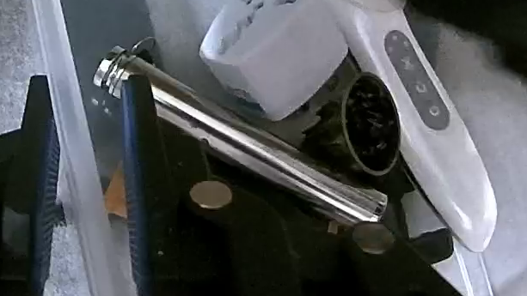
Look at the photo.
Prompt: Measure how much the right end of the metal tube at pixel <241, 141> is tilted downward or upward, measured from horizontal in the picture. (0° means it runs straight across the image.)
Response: downward by 33 degrees

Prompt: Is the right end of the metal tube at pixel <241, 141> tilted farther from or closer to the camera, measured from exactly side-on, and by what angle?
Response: farther from the camera by 4 degrees

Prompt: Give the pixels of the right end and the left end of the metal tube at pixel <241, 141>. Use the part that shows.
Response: <375, 224> and <107, 52>

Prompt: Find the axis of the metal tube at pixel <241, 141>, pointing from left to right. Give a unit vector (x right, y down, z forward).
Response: x=0.83, y=0.54, z=0.10

